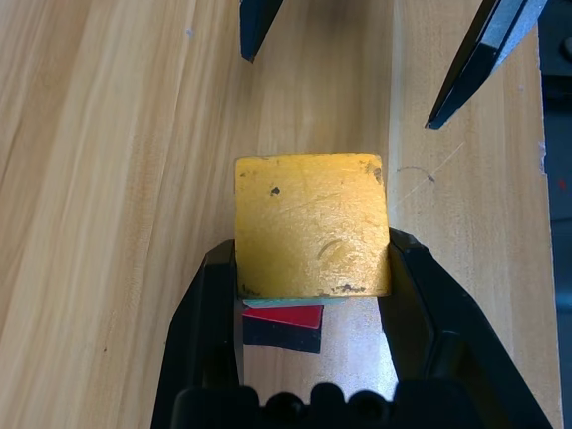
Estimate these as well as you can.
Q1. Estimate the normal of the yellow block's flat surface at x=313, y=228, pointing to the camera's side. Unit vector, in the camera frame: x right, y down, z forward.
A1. x=0.05, y=-0.19, z=-0.98

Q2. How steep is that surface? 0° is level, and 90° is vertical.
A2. 6 degrees

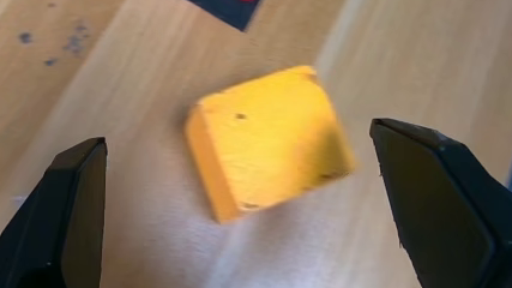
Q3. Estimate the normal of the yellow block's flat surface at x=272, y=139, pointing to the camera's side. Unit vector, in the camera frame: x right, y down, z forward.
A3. x=0.25, y=-0.22, z=-0.94

